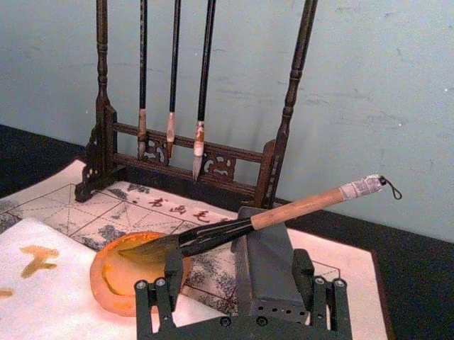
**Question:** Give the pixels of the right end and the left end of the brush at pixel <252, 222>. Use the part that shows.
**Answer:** <388, 181> and <120, 262>

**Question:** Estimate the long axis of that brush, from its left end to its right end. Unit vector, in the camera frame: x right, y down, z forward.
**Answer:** [0.91, -0.33, -0.25]

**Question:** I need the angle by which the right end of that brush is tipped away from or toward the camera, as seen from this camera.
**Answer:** Toward the camera by 16 degrees.

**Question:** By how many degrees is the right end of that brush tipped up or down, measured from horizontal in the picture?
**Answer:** Up by 17 degrees.

